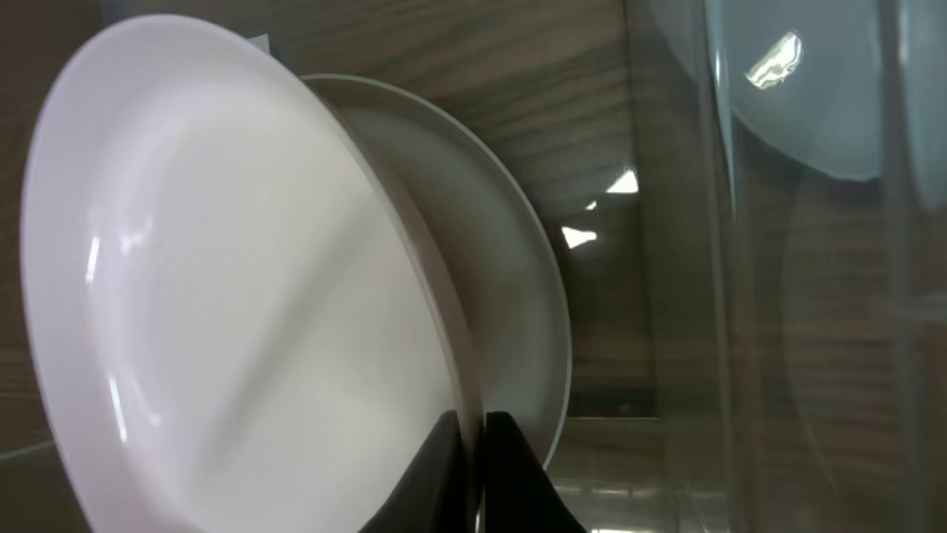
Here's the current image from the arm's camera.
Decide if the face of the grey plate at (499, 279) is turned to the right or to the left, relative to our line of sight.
to the left
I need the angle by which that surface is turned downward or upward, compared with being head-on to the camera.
6 degrees downward
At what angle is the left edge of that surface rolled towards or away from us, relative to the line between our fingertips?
15 degrees away from us
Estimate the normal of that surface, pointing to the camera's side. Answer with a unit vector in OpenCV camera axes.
(-0.25, 0.08, -0.96)
